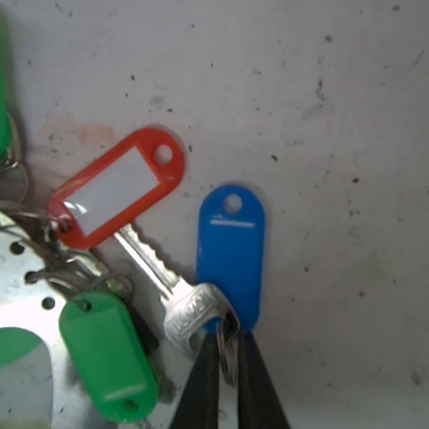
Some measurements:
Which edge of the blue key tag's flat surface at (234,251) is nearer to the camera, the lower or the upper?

the upper edge

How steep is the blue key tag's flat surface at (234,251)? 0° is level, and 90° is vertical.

2°

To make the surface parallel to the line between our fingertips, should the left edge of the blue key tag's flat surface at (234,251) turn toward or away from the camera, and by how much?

turn it toward the camera by 3°

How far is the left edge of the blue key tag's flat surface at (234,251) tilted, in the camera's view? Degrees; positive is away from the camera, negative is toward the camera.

1

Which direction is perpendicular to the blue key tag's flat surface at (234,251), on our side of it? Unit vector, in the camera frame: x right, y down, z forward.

x=-0.09, y=0.15, z=-0.98

